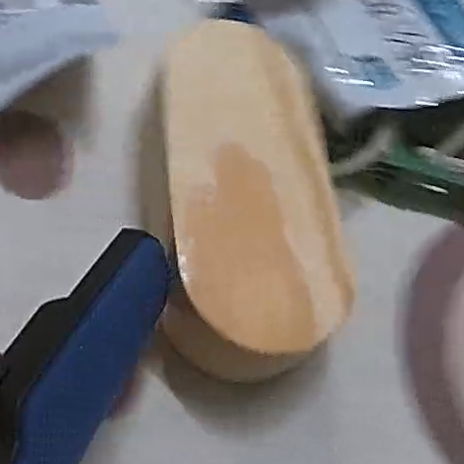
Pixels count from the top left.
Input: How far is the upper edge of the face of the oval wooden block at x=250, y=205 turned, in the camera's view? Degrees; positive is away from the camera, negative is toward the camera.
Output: 26
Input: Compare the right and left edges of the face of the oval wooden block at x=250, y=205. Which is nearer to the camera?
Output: The left edge.
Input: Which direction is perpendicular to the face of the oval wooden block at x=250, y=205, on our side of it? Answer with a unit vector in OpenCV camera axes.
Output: x=0.13, y=-0.39, z=-0.91
